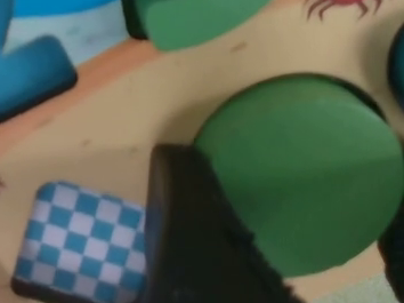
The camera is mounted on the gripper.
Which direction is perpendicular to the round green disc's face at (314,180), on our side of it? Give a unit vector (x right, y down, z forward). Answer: [0.19, 0.47, -0.86]
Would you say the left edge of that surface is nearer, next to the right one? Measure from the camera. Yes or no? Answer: yes
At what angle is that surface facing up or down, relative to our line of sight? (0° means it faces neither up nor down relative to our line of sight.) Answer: down by 31°
